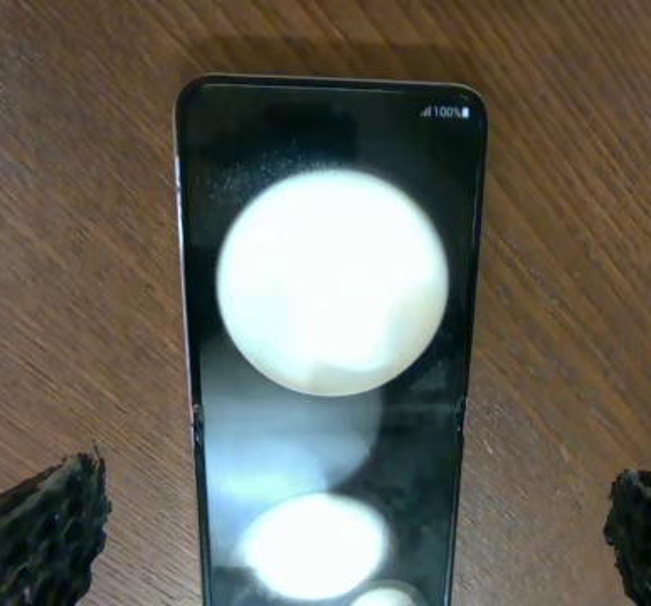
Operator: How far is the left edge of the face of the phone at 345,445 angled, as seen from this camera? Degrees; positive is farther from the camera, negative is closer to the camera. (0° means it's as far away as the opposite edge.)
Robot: -6
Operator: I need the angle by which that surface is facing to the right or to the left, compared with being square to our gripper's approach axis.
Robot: 7 deg to the right
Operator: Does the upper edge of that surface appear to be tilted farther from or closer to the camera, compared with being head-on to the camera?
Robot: closer to the camera
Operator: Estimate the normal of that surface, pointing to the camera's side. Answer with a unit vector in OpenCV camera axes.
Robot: x=0.05, y=0.24, z=-0.97
